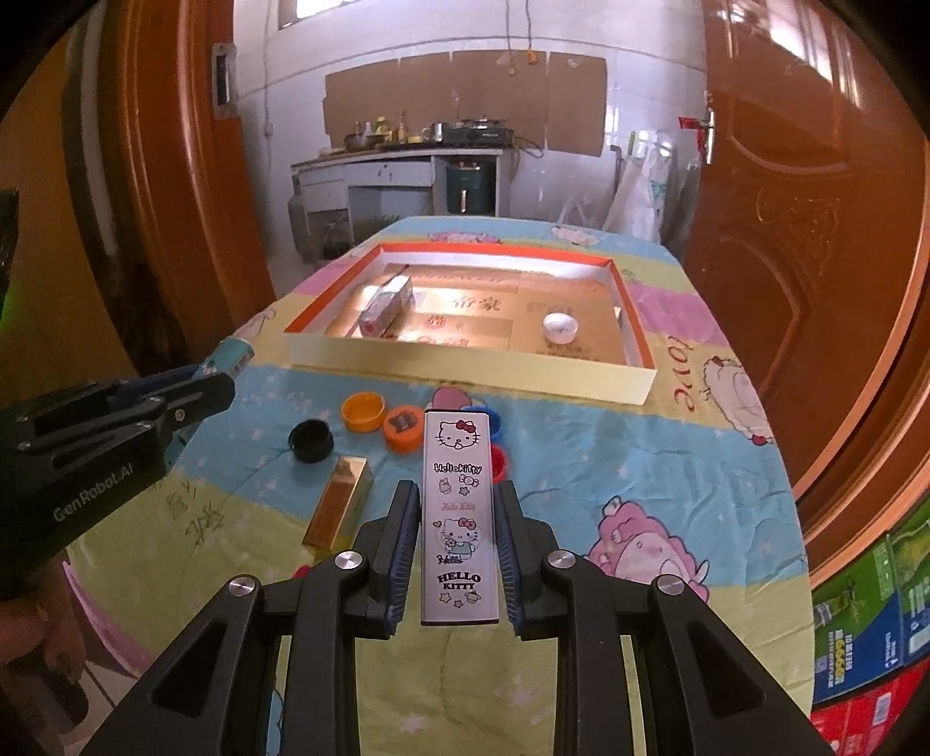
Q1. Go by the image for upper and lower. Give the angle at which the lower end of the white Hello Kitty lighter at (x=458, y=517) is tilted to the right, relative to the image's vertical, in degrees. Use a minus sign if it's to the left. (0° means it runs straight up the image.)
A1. 1

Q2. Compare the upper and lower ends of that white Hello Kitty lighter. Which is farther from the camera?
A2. the upper end

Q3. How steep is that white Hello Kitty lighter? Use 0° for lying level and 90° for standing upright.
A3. 14 degrees

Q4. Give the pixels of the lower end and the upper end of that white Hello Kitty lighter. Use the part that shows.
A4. (x=460, y=624) and (x=456, y=409)

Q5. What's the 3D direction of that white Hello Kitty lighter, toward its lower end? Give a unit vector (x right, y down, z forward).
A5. [0.03, 0.80, -0.60]

